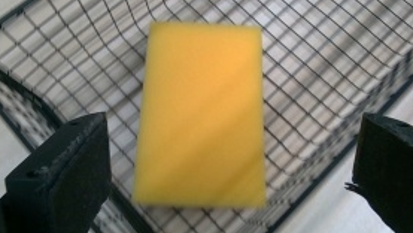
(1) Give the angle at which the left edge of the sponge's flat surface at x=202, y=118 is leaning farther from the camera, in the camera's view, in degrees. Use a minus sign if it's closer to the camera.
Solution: -2
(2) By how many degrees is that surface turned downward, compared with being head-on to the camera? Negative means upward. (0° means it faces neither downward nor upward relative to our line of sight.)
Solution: -16
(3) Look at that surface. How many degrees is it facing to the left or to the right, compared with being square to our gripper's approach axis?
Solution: 2 deg to the right
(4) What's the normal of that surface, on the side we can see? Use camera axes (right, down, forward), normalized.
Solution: x=0.04, y=-0.28, z=-0.96
